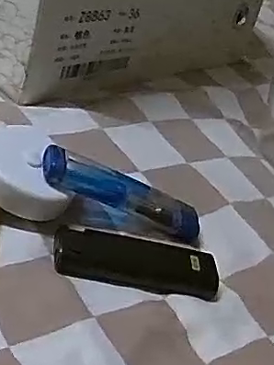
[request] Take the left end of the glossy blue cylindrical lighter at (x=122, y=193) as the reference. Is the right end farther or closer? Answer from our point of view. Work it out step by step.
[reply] Ends: right (x=201, y=229); left (x=41, y=159)
Axis, left to right (right, down, forward): [0.84, 0.35, 0.41]
Result: Farther.
